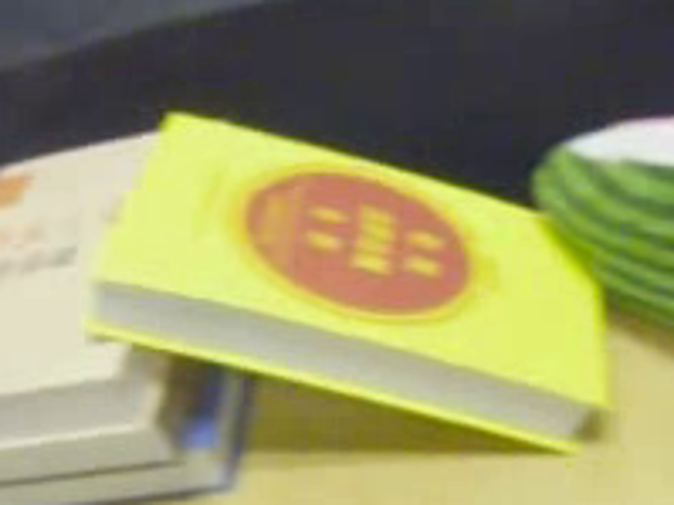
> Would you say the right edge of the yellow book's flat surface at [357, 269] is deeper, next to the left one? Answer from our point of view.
yes
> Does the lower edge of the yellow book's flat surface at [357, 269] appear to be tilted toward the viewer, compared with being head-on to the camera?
yes
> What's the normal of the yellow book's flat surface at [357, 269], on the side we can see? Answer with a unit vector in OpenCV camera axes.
x=0.28, y=-0.74, z=-0.61
